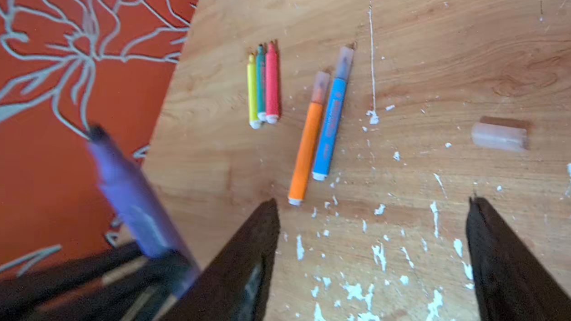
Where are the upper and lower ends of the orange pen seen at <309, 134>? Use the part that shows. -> <323, 71> and <294, 205>
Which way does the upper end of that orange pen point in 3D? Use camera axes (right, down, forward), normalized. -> x=0.20, y=-0.98, z=-0.02
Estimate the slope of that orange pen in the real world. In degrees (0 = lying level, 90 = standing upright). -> 0°
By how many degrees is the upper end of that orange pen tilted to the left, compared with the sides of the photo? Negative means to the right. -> -12
